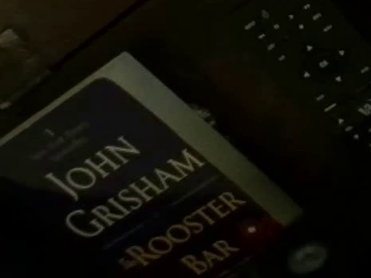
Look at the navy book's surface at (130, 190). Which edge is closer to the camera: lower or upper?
upper
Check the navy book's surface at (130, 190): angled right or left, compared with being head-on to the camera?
left
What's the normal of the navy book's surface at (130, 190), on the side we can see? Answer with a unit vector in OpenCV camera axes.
x=-0.33, y=0.58, z=-0.74
